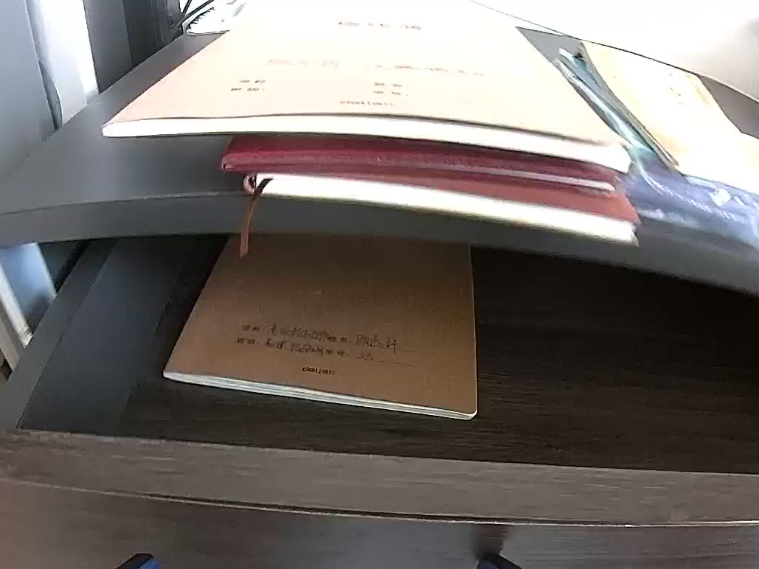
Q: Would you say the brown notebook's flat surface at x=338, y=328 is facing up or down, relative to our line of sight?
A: Up.
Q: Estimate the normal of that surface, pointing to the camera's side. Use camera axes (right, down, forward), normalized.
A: [0.07, -0.77, -0.63]
